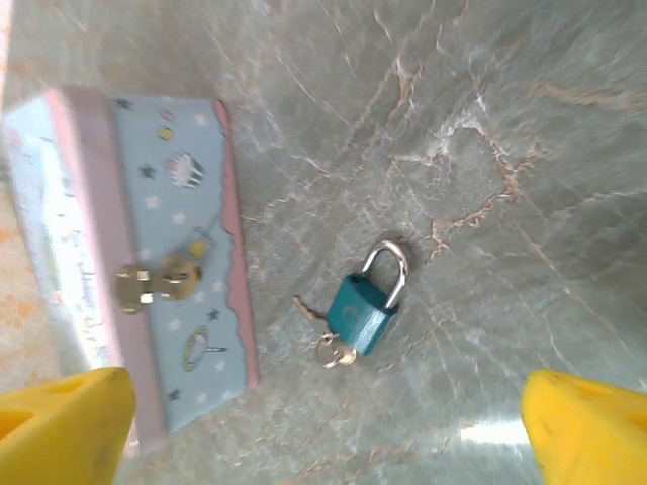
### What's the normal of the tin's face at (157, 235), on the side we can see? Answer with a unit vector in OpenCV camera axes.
x=0.75, y=0.08, z=-0.66

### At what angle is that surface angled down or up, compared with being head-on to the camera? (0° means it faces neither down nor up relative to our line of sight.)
4° down

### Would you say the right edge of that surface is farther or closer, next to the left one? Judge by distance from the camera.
Farther

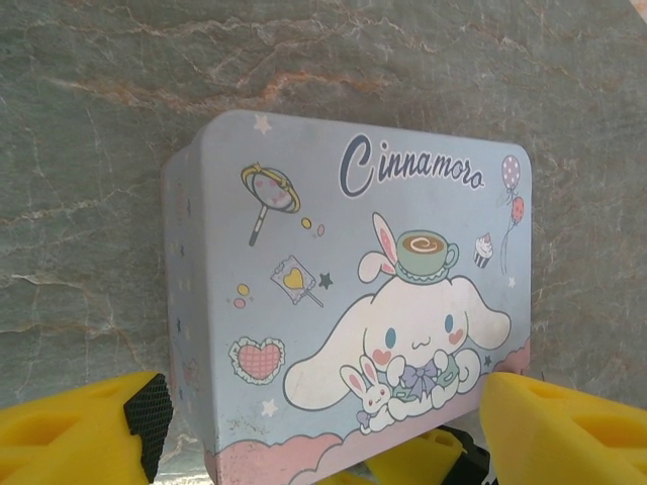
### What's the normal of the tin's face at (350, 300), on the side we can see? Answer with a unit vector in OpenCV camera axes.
x=0.54, y=0.04, z=-0.84

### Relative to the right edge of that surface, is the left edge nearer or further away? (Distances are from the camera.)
Nearer

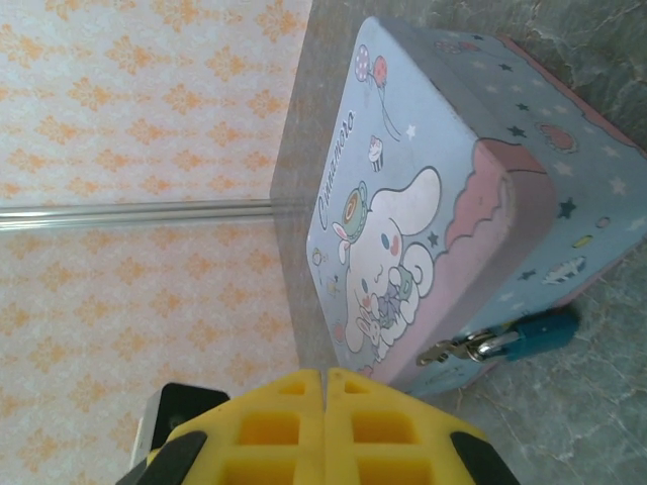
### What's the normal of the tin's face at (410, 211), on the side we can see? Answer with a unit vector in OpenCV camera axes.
x=-0.94, y=0.08, z=-0.32

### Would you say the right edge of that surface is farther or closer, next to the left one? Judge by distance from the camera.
Closer

